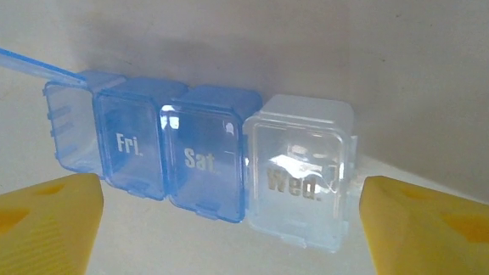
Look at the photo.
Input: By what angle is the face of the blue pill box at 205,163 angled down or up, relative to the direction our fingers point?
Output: up by 11°
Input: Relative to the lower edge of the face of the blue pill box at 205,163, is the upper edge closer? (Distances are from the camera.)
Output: yes
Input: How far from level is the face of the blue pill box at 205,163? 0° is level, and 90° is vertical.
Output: 2°
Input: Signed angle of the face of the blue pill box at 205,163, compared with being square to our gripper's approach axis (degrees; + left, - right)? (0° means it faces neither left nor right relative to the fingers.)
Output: 23
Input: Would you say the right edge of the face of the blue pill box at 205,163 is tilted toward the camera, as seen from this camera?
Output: yes
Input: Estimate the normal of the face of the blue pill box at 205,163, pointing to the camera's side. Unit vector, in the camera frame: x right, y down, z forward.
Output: [-0.35, 0.42, -0.84]
